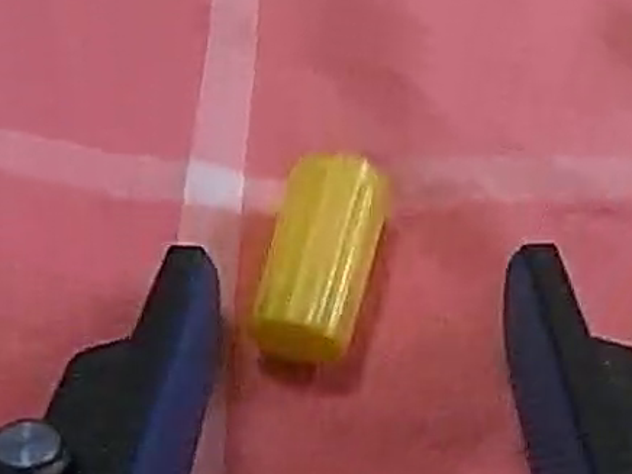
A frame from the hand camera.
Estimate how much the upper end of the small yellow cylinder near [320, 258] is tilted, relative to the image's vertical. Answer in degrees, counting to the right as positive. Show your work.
Ends: upper [346, 153]; lower [294, 363]
Result: 14
